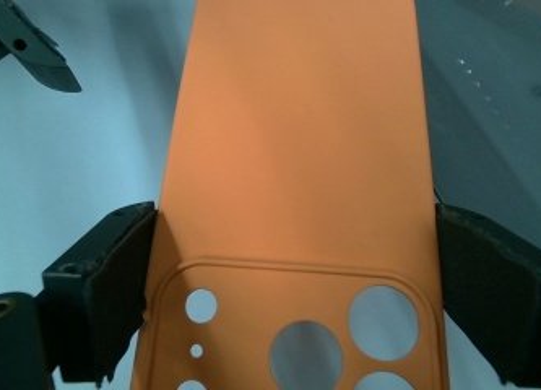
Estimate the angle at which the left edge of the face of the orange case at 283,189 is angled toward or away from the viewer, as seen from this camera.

3° toward

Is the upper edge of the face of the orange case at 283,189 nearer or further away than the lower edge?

further away

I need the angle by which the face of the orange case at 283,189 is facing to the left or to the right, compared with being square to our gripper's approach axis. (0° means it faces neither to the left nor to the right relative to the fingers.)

2° left

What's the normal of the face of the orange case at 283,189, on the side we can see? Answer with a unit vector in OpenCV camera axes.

[0.02, -0.35, -0.94]

